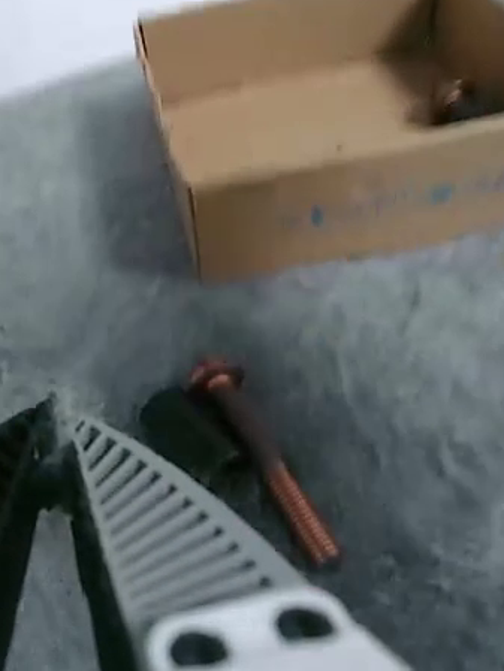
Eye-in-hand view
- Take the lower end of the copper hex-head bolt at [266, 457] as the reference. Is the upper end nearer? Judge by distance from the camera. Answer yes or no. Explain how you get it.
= Ends: upper [207, 360]; lower [332, 565]
Axis, lower to upper (right, down, forward): x=-0.49, y=-0.75, z=0.45
Result: no
